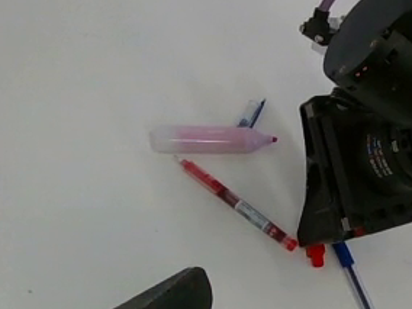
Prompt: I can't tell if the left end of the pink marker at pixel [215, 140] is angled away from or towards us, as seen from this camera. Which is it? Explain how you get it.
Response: Ends: left [150, 140]; right [276, 140]
Axis, right to left (right, down, forward): (-0.98, 0.02, -0.18)
Result: towards us

